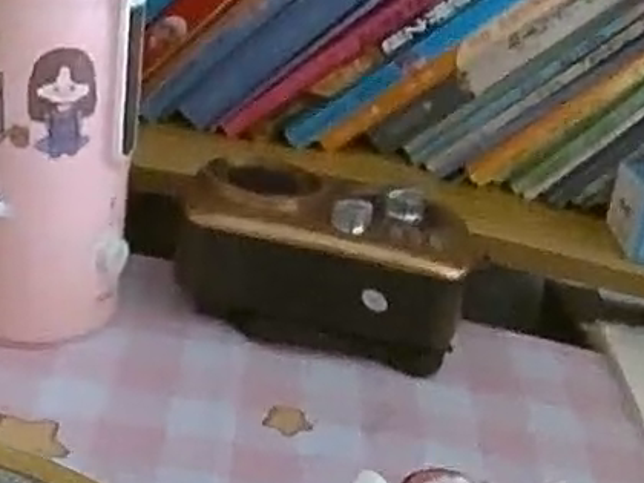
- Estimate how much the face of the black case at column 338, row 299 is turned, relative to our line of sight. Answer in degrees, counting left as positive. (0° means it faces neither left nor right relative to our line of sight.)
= 2
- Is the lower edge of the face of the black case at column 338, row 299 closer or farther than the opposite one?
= Farther
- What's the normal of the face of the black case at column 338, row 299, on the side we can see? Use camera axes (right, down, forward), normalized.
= x=-0.05, y=0.30, z=-0.95
